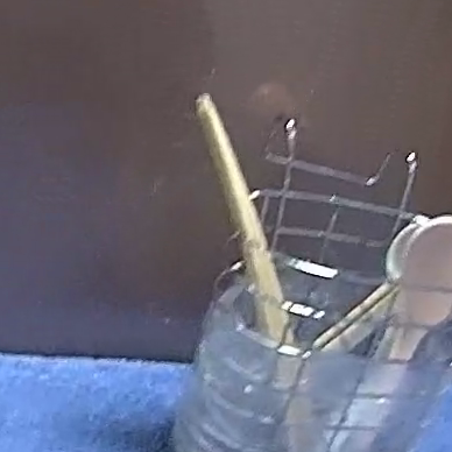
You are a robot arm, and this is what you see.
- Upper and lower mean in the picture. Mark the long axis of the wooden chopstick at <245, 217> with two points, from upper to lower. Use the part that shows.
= <199, 95> and <281, 343>
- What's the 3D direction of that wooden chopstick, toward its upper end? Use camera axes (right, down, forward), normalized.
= x=-0.31, y=-0.92, z=-0.24
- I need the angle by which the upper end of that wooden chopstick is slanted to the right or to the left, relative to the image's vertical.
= 18° to the left
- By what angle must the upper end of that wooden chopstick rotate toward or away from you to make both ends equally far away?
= turn it 14° away from me
